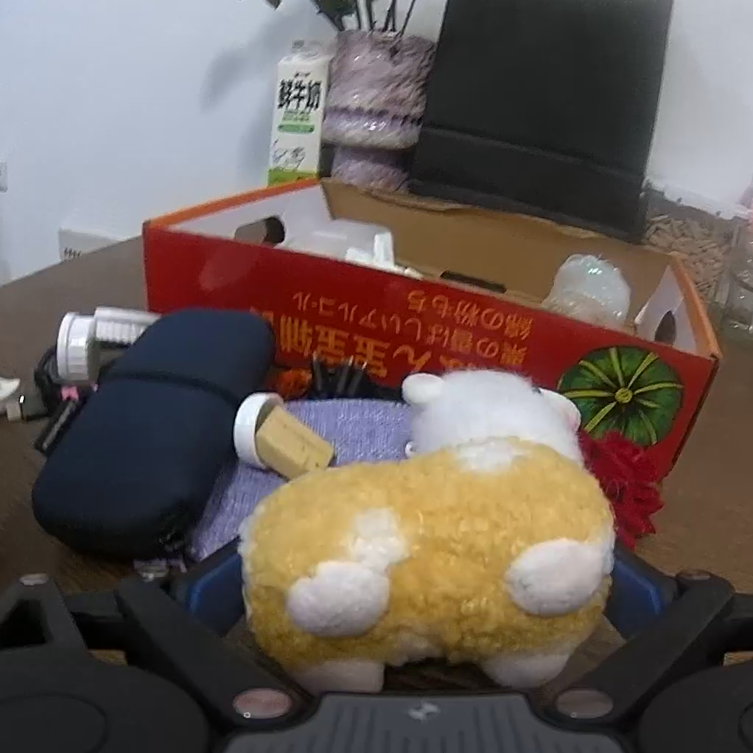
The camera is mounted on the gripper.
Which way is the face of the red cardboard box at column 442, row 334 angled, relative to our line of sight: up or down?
Down.
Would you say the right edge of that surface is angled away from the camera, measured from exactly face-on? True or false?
False.
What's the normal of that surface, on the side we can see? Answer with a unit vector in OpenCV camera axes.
[-0.40, 0.44, -0.80]
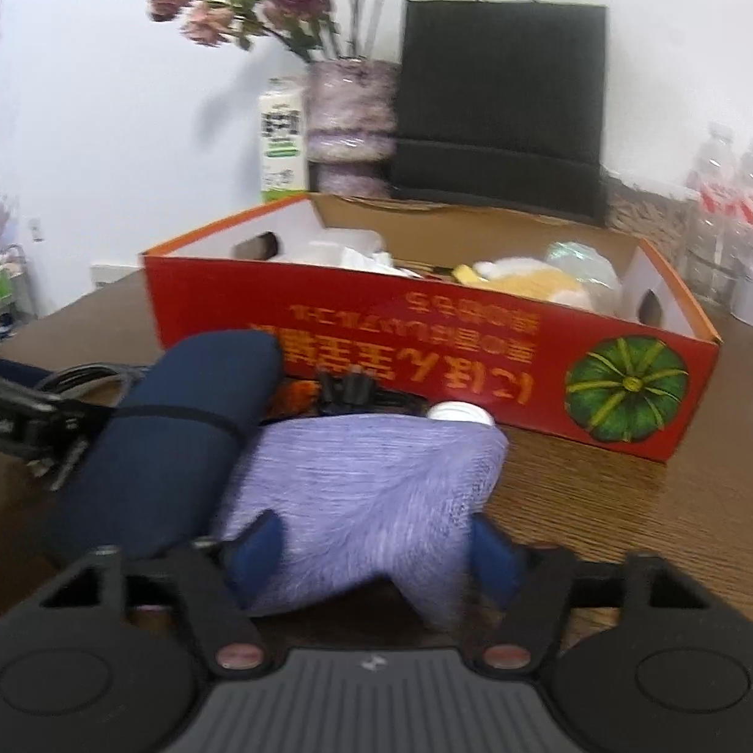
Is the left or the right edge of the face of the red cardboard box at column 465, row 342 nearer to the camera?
Right.
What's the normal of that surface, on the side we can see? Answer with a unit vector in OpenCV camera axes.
[-0.36, 0.52, -0.78]
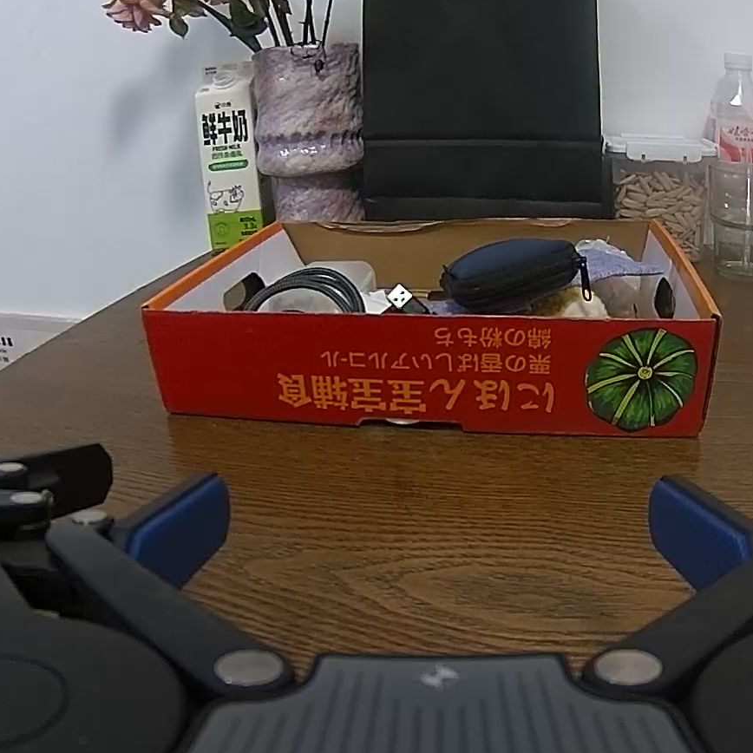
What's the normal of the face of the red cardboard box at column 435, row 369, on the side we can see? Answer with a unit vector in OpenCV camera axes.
[-0.24, 0.49, -0.84]
